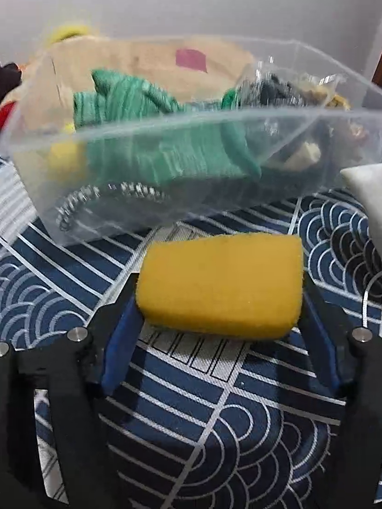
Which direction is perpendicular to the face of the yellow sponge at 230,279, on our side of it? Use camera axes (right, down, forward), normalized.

x=-0.08, y=-0.41, z=-0.91

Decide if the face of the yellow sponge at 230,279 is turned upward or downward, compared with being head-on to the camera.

up

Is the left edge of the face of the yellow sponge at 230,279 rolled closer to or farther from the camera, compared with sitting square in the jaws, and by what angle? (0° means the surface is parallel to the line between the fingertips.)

0°

